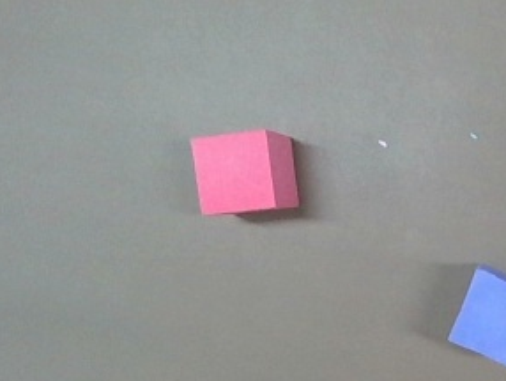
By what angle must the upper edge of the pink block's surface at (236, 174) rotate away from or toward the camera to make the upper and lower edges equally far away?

Turn it 3° toward the camera.

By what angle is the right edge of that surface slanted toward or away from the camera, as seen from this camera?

21° toward.

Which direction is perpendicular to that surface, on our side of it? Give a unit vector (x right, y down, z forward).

[-0.34, -0.02, -0.94]

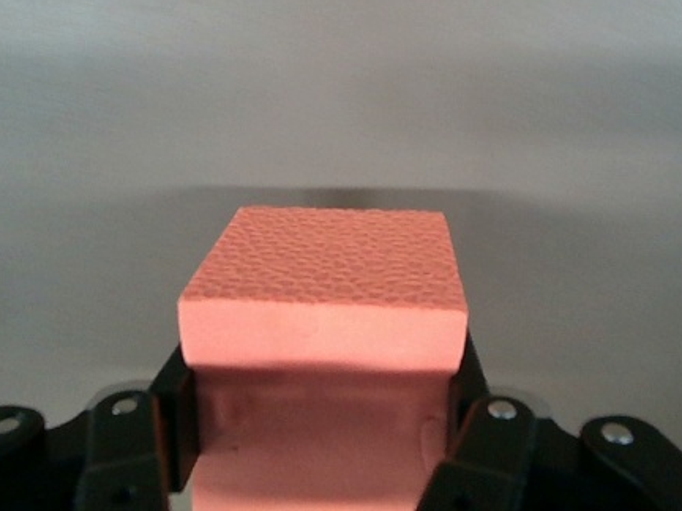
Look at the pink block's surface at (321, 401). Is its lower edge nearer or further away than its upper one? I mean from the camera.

Further away.

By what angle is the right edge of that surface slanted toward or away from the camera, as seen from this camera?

4° toward.

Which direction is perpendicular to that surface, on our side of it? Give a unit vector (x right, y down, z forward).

[-0.02, 0.46, -0.89]

